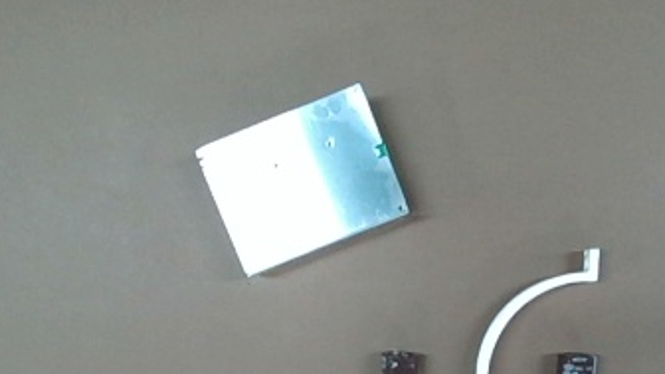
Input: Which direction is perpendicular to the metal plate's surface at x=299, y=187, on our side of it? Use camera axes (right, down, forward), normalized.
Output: x=-0.11, y=-0.07, z=-0.99
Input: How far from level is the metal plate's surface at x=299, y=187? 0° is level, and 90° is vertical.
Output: 1°.
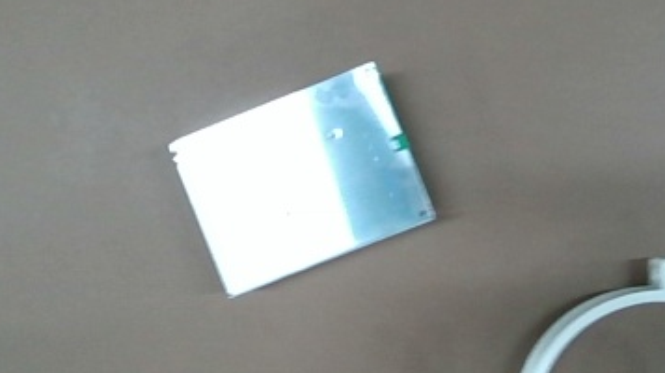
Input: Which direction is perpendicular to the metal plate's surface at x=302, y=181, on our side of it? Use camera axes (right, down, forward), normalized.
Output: x=-0.09, y=0.05, z=-1.00
